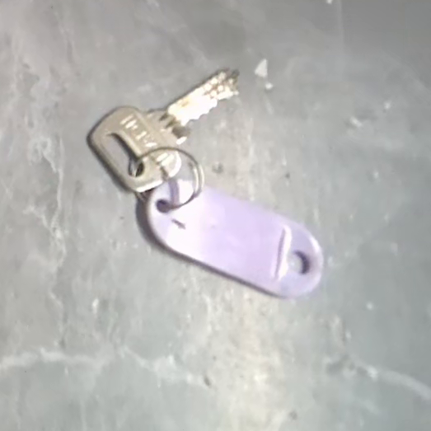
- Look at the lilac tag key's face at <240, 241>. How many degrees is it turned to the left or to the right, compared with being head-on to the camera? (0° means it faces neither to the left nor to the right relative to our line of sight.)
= Right by 31°.
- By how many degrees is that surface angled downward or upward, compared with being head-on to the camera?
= Up by 7°.
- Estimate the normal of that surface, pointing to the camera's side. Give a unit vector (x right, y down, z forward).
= x=0.49, y=-0.14, z=-0.86
